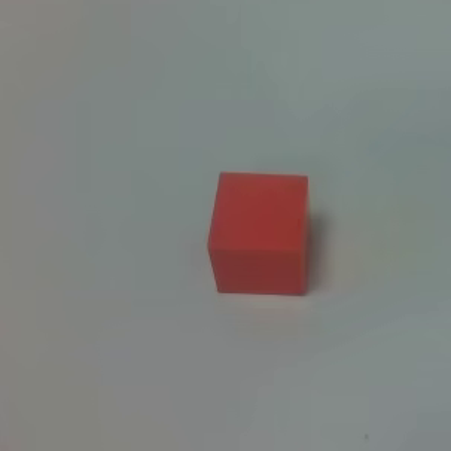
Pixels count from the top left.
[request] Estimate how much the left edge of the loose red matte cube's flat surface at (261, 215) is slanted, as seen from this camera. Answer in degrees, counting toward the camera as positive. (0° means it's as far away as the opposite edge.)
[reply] -5
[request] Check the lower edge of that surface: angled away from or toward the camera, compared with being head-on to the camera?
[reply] Toward.
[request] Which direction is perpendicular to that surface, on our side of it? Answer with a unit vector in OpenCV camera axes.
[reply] (-0.11, -0.51, -0.85)
